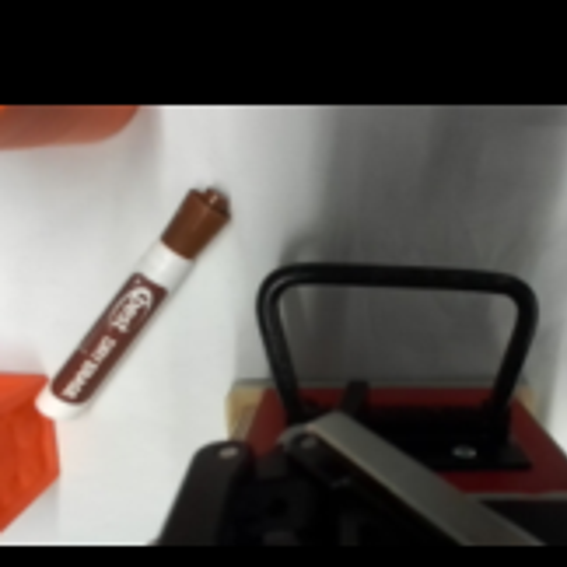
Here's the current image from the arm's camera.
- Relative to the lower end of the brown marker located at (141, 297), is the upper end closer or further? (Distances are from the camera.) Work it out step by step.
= Ends: upper (220, 193); lower (51, 418)
Axis, lower to upper (right, down, forward): [0.60, -0.77, -0.20]
Result: Closer
